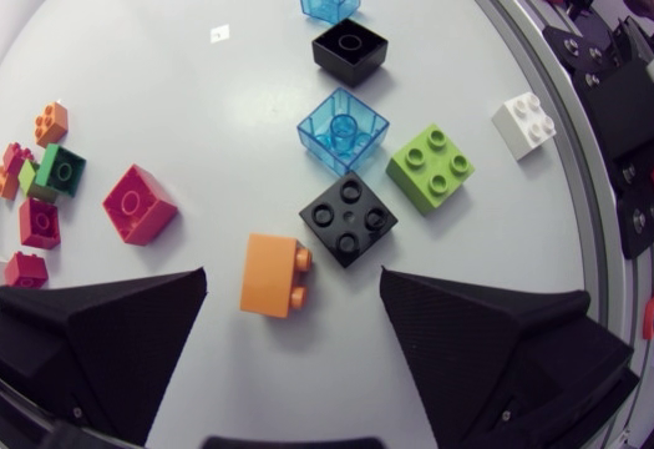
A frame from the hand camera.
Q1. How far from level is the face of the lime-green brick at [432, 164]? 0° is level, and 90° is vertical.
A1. 1 degree

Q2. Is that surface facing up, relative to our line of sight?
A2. Yes

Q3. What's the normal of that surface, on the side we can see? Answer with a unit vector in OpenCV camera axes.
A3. [-0.04, -0.16, -0.99]

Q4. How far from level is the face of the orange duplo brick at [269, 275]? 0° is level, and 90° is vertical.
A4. 1 degree

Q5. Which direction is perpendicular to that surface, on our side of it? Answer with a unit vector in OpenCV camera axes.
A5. [-0.01, -0.16, -0.99]

